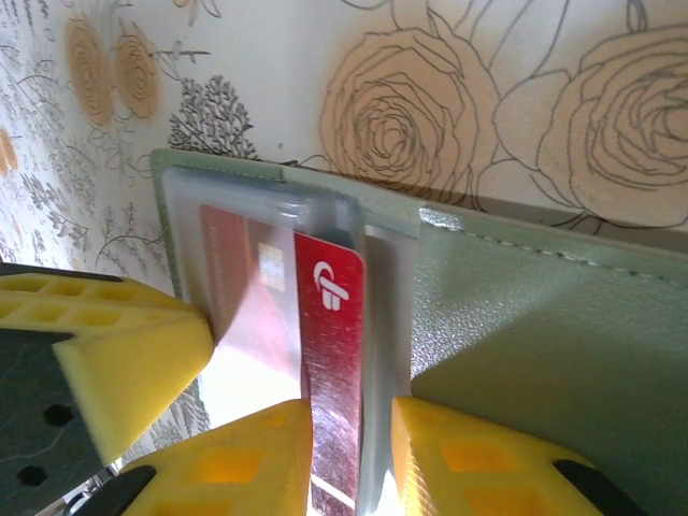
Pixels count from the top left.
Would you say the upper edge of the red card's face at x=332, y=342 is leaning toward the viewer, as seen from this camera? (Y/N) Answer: Y
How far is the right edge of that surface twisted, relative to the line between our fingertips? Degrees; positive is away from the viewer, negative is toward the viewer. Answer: -38
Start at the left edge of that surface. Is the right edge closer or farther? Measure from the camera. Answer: Closer.
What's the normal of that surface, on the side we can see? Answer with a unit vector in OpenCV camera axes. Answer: (-0.61, 0.31, -0.73)
